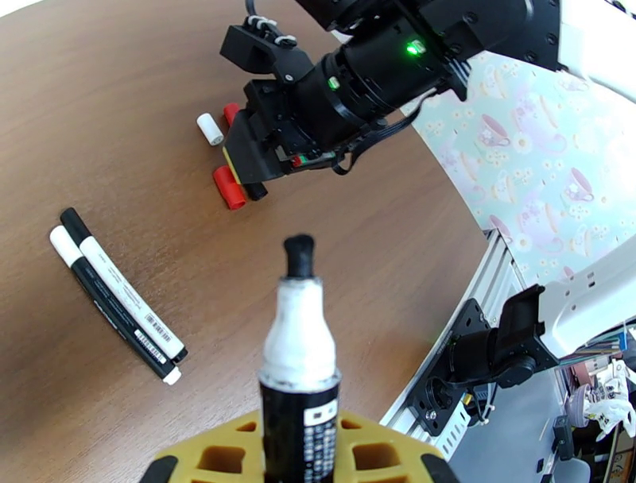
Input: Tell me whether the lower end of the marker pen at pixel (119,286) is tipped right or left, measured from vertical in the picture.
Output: right
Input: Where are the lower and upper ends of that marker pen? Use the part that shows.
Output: (183,358) and (65,210)
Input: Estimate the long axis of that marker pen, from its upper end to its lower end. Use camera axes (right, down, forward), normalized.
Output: [0.67, 0.74, 0.09]
